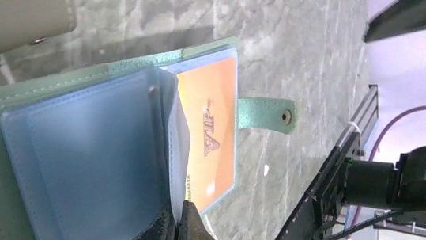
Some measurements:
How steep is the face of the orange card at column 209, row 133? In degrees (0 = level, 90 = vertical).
9 deg.
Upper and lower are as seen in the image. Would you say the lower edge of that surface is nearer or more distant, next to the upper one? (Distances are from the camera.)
More distant.
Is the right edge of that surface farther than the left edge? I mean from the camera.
Yes.
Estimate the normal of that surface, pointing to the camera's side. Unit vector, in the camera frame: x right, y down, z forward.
x=0.83, y=0.15, z=-0.54
